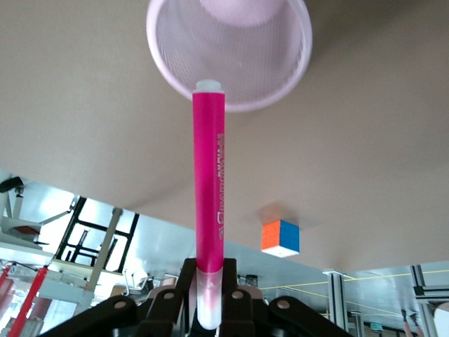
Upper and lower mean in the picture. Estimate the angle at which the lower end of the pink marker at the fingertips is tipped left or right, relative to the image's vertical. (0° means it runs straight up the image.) 0°
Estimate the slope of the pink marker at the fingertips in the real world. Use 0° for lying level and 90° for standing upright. 42°
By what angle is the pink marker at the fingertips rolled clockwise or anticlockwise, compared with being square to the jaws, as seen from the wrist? 2° clockwise
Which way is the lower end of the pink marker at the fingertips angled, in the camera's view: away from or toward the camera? Away
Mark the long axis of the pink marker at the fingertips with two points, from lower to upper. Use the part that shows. (x=209, y=329) and (x=208, y=80)
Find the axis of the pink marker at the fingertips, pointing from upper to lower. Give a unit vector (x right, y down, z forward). (-0.02, 0.96, 0.29)
